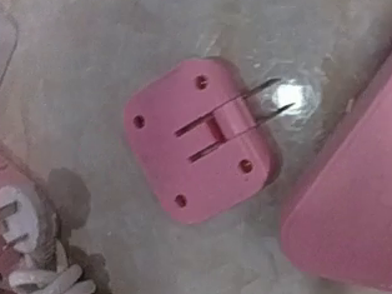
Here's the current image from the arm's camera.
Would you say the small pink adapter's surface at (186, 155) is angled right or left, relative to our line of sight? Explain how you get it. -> Normal (right, down, forward): [-0.39, 0.17, -0.90]
Result: Left
